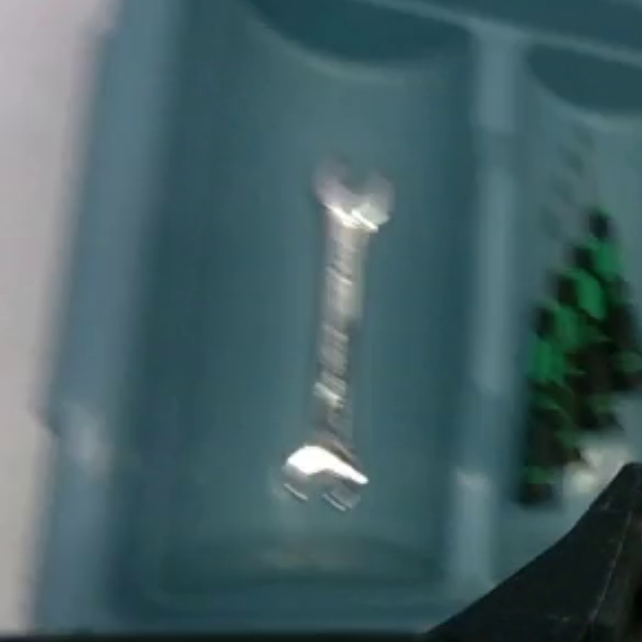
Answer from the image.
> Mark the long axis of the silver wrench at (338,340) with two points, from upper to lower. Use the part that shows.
(357,171) and (320,508)
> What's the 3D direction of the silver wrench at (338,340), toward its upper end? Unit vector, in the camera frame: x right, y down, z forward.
(0.11, -0.97, 0.23)
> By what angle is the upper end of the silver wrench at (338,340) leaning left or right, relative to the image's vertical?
Right by 6°.
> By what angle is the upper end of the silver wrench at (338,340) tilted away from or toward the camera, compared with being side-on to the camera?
Away by 13°.
